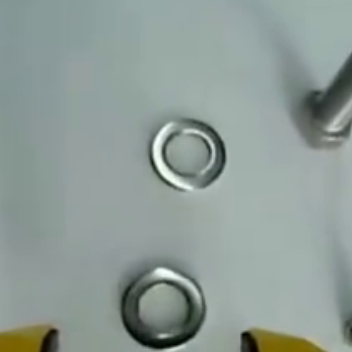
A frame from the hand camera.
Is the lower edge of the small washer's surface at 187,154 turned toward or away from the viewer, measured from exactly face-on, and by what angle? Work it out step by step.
Normal (right, down, forward): (0.08, -0.35, -0.93)
Result: Toward the viewer by 24 deg
